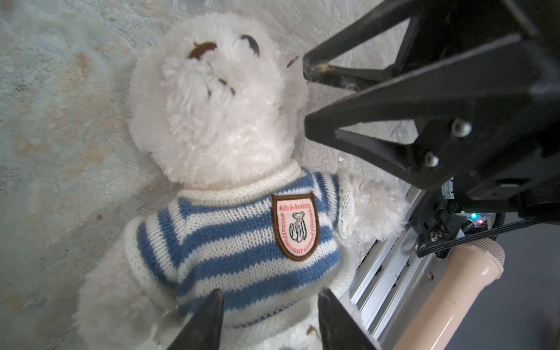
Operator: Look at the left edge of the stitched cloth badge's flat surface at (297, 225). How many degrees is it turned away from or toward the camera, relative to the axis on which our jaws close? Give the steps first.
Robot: Normal (right, down, forward): (0.40, -0.30, -0.87)
Line between the fingertips: (1.00, 0.00, 0.06)
Result: toward the camera by 20 degrees
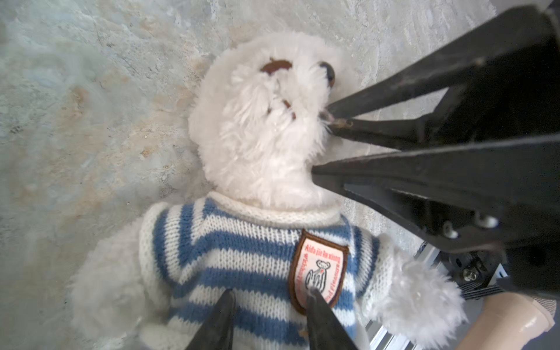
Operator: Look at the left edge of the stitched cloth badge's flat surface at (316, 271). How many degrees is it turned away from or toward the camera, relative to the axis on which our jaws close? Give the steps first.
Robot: Normal (right, down, forward): (0.29, -0.21, -0.94)
Line between the fingertips: (1.00, 0.00, 0.06)
Result: toward the camera by 13 degrees
